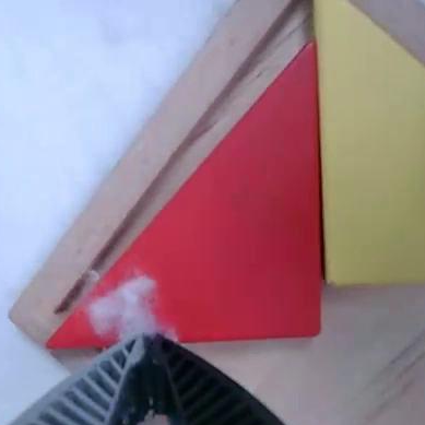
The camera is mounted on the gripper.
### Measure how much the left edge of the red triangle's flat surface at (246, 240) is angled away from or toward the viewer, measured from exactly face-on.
0°.

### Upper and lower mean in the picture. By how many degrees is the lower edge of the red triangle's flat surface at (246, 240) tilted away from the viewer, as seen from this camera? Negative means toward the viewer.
6

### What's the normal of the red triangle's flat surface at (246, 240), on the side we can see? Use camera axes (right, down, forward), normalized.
x=-0.06, y=0.05, z=-1.00

